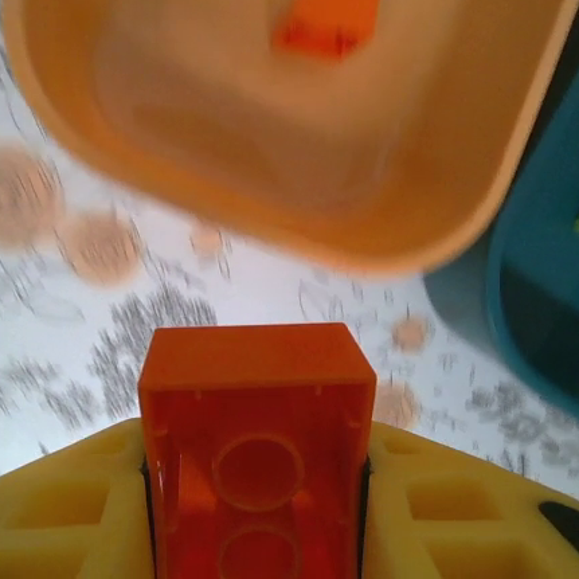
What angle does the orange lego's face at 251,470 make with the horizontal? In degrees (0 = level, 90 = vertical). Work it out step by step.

Normal (right, down, forward): x=0.16, y=0.24, z=-0.96
Up: x=0.27, y=0.14, z=-0.95
Result: 8°

